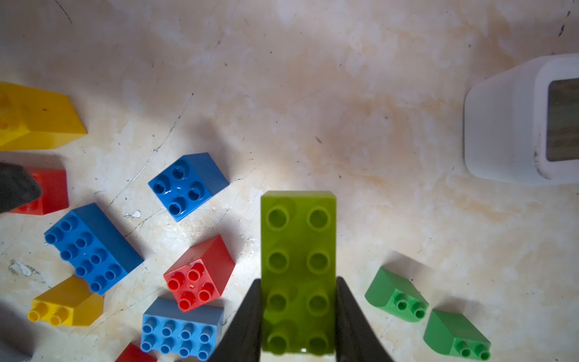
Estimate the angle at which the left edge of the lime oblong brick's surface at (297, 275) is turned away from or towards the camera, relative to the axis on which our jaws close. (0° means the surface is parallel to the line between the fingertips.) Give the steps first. Normal (right, down, forward): [-0.05, 0.07, -1.00]
Line between the fingertips: [1.00, 0.01, -0.02]
Result: away by 2°
